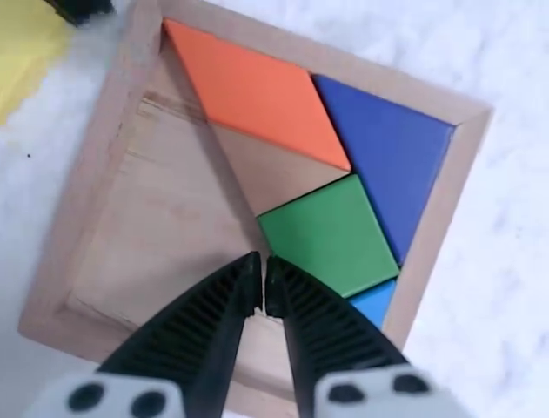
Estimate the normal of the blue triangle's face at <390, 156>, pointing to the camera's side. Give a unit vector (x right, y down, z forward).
(0.03, 0.03, -1.00)

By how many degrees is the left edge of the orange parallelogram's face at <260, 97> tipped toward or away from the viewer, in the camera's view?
away by 3°

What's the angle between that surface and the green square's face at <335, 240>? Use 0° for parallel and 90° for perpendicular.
2°

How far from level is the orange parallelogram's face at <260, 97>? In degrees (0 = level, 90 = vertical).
3°

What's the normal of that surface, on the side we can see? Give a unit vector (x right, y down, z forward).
(-0.01, 0.02, -1.00)

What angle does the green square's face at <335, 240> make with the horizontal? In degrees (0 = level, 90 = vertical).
3°

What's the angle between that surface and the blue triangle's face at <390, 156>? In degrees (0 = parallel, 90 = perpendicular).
4°

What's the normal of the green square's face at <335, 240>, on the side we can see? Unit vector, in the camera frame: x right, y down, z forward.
(-0.03, 0.05, -1.00)

